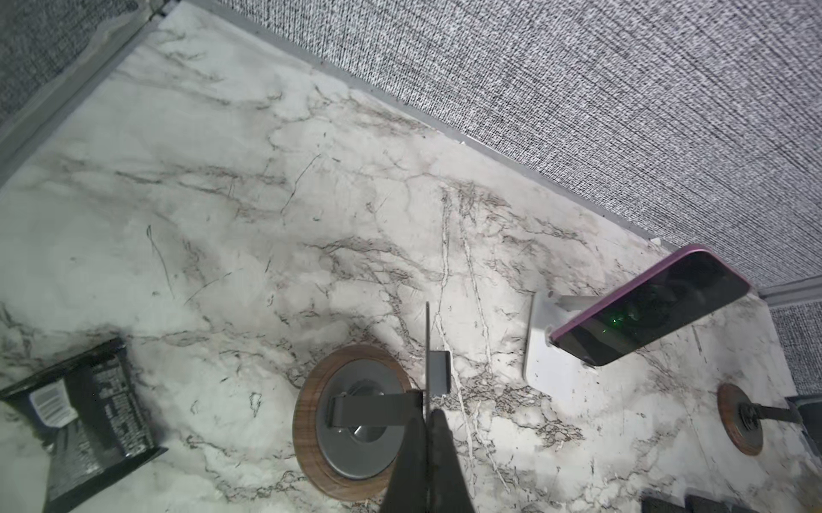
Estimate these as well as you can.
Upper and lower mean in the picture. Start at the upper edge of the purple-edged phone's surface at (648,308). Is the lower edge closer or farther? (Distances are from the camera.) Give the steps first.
Normal (right, down, forward): x=-0.18, y=0.62, z=-0.76
Result: farther
